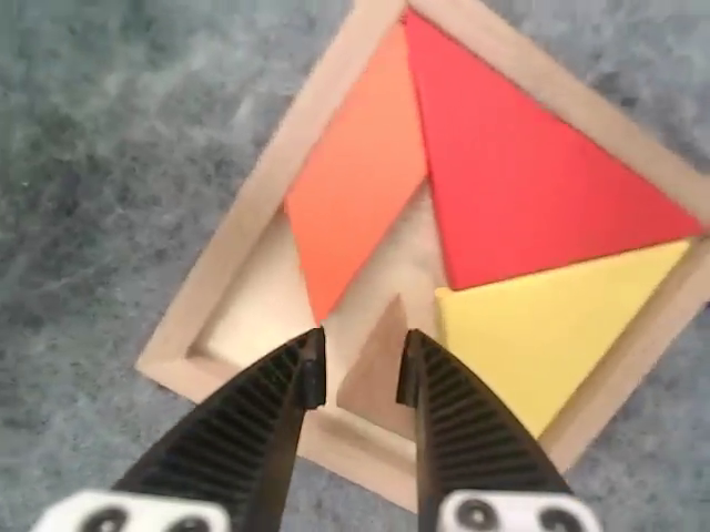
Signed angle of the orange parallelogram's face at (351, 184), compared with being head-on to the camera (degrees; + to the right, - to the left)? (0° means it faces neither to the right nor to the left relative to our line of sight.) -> -2
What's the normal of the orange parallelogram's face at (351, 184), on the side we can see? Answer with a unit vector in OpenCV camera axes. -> (-0.03, 0.19, -0.98)
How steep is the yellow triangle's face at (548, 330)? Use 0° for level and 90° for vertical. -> 1 deg
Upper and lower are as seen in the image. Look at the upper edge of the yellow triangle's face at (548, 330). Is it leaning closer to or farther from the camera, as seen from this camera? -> closer
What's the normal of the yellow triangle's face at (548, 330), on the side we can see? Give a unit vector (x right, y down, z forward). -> (0.05, 0.24, -0.97)
